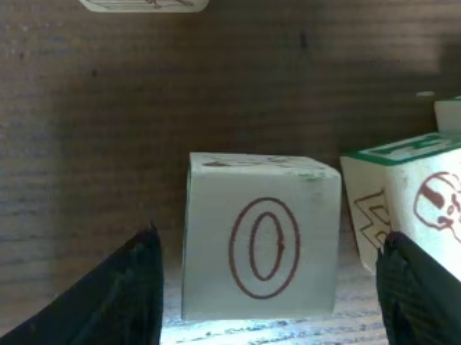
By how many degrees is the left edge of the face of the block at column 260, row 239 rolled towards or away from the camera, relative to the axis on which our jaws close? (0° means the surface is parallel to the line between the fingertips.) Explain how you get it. Normal (right, down, forward): x=0.09, y=0.14, z=-0.99
Line between the fingertips: x=1.00, y=0.02, z=-0.09
Result: towards by 10°
